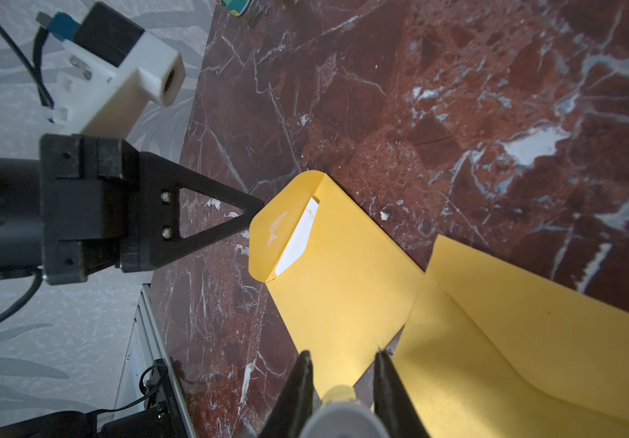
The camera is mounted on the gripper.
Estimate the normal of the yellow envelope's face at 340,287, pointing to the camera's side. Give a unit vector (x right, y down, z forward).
x=-0.73, y=-0.15, z=-0.66
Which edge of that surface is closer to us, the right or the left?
The right edge.
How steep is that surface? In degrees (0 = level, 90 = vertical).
0 degrees.
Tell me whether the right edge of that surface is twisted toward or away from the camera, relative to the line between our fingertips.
Toward the camera.
